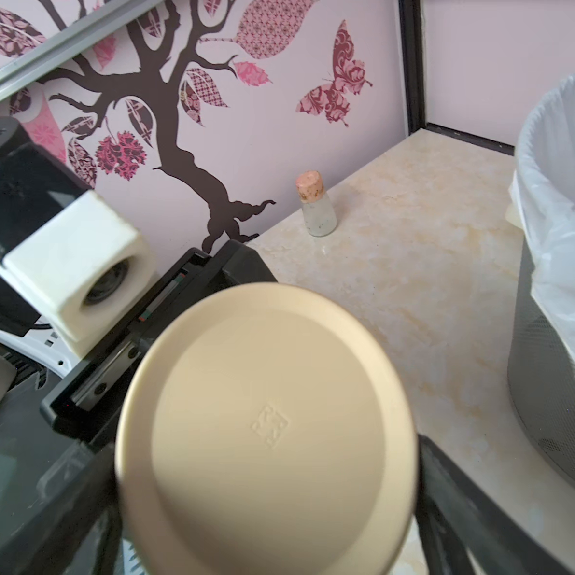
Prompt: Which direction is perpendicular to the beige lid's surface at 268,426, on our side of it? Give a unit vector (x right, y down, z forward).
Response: x=0.09, y=-0.40, z=-0.91

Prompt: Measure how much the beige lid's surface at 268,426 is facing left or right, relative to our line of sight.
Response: right by 2°

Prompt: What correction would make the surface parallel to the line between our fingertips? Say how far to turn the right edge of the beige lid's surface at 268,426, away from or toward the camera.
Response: turn it toward the camera by 2°

